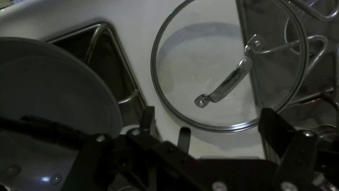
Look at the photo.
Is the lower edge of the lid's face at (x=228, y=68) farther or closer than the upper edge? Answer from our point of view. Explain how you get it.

Normal (right, down, forward): [0.08, 0.36, -0.93]
Result: Farther

